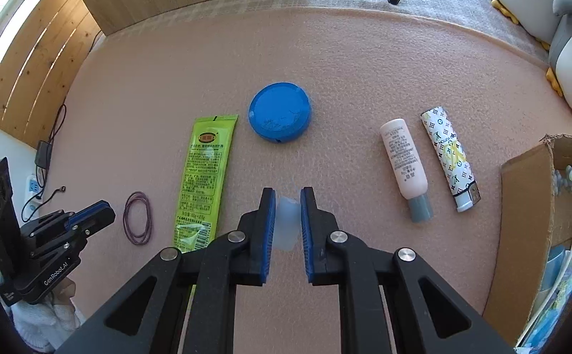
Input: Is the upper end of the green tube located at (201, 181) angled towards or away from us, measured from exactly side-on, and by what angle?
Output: Away by 13 degrees.
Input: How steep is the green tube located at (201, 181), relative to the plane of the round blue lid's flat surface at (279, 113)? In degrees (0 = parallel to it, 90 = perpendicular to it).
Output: 6 degrees.
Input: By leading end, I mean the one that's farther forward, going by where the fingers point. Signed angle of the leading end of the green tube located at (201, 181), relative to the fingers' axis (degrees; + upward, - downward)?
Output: 50
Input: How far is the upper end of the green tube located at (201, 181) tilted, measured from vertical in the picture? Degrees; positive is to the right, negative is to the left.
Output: 9
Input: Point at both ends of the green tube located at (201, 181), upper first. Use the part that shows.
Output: (216, 109) and (192, 254)
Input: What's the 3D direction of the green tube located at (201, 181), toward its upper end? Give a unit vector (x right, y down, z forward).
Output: [0.05, -0.96, 0.26]
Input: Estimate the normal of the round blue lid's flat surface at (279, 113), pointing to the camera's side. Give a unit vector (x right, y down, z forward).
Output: [-0.23, -0.16, -0.96]
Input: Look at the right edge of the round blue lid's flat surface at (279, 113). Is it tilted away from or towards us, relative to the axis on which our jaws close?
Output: Towards.
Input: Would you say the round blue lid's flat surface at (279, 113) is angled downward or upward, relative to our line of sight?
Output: Up.
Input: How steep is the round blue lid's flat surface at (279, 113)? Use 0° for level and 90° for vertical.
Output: 1 degree.
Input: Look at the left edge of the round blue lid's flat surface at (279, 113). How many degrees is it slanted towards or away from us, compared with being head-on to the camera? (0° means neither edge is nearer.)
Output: Away by 16 degrees.
